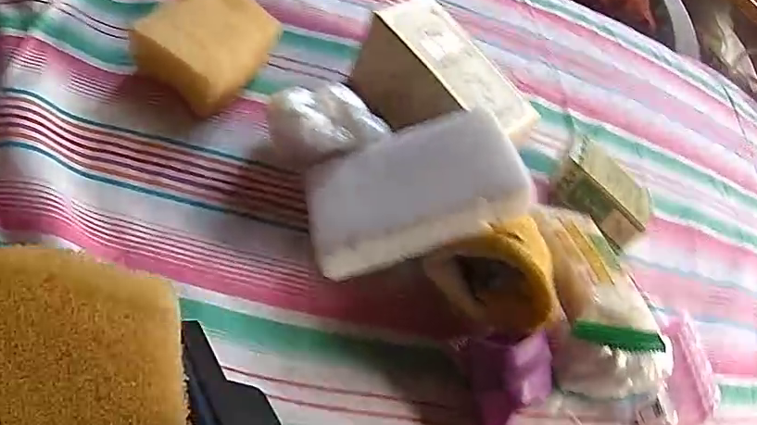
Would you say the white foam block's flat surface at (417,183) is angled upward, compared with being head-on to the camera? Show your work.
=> Normal (right, down, forward): x=-0.22, y=-0.62, z=-0.76
Result: yes
